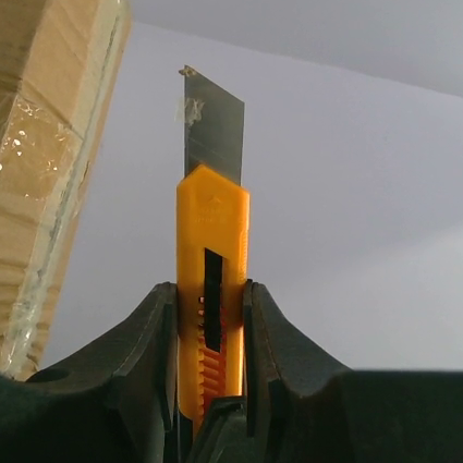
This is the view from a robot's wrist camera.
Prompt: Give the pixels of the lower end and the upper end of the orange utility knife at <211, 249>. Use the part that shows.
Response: <207, 435> and <215, 68>

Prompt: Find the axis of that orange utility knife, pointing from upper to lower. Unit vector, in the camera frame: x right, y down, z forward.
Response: x=-0.03, y=0.98, z=0.19

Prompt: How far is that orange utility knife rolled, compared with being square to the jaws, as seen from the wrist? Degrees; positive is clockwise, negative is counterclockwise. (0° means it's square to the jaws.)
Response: 2

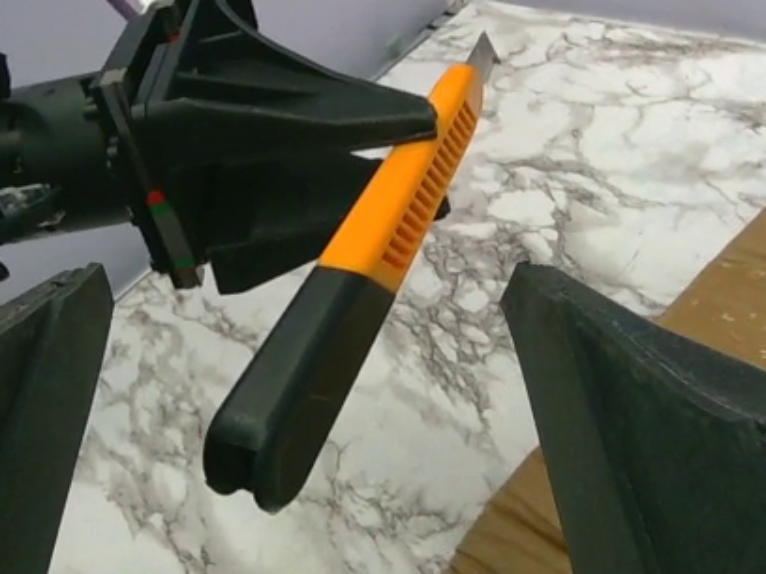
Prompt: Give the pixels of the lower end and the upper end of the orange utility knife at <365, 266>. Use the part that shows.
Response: <229, 499> and <495, 41>

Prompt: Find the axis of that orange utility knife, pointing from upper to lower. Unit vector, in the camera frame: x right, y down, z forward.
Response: x=-0.39, y=0.72, z=-0.57

